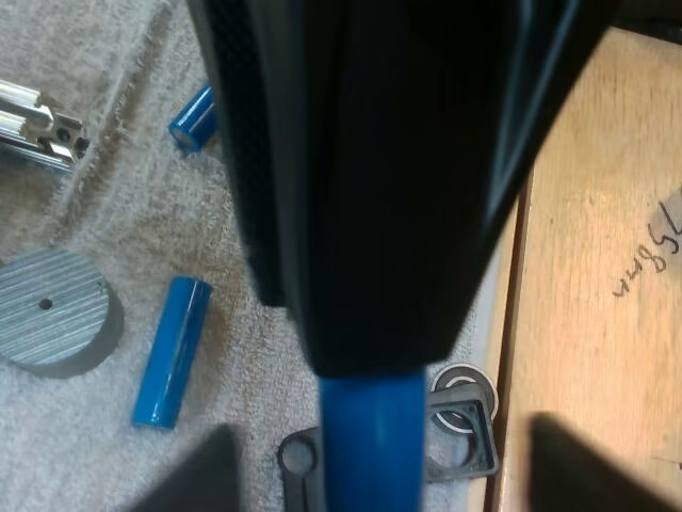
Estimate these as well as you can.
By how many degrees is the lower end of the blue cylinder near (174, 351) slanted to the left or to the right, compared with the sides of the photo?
left by 15 deg
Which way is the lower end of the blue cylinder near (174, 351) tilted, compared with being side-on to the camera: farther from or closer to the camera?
closer
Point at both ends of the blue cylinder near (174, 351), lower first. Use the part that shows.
(153, 427) and (193, 277)
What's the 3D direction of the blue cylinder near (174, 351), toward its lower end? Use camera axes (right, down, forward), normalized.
[-0.16, 0.91, -0.38]
